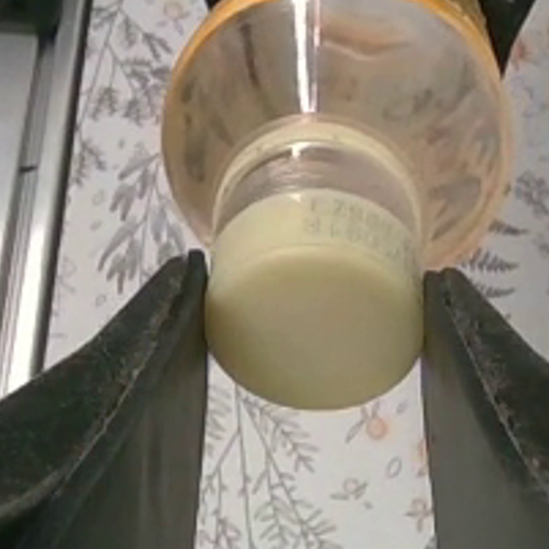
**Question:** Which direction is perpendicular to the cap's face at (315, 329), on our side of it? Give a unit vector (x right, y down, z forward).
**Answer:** (-0.03, 0.57, -0.82)

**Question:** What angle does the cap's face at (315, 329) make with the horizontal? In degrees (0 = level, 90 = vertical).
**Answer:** 57°

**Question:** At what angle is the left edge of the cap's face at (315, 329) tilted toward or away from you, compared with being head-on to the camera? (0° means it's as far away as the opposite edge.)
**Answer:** 0°

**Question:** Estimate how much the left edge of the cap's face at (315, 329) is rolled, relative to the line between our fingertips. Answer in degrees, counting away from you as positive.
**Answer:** -1

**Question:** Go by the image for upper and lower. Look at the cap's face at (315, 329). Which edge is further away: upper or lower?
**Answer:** The lower edge

